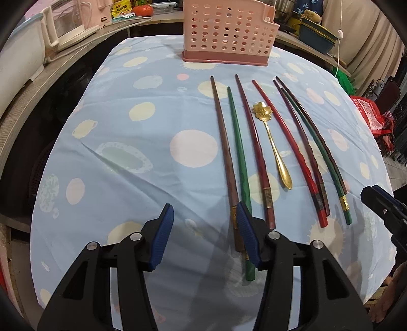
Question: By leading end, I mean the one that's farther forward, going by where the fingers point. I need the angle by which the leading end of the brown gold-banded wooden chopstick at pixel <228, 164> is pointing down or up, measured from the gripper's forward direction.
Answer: 48° up.

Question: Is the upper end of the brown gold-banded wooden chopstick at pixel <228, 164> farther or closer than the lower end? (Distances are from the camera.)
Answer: Farther.

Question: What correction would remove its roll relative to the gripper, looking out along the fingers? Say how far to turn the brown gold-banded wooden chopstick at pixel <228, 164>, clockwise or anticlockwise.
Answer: Turn it 5° clockwise.

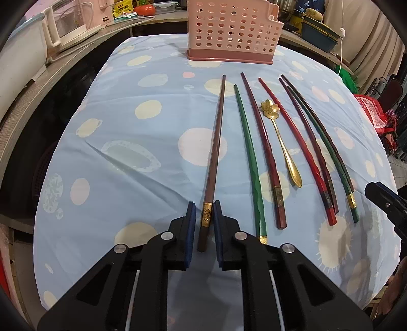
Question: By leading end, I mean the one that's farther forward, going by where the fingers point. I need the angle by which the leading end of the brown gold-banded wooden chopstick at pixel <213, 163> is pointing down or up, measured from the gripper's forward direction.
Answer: 46° up.

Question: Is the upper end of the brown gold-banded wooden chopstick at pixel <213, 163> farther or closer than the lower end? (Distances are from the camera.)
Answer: Farther.

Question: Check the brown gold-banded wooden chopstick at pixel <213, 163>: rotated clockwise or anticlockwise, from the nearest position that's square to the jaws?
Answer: Clockwise.

